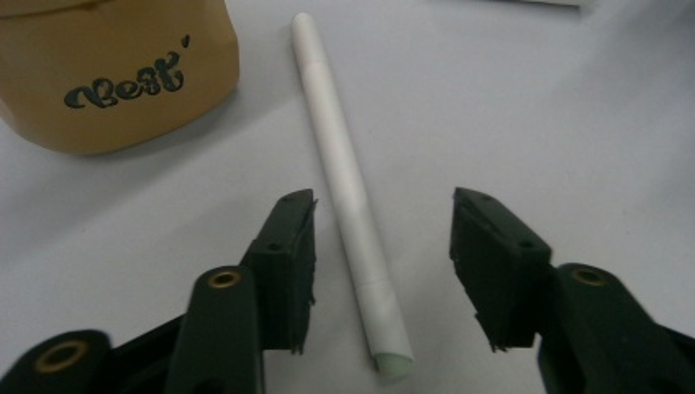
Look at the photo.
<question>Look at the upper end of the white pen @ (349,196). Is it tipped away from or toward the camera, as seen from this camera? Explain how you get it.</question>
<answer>Ends: upper (298,14); lower (399,378)
Axis, lower to upper (right, down, forward): (-0.25, -0.91, 0.34)
Result: away from the camera</answer>
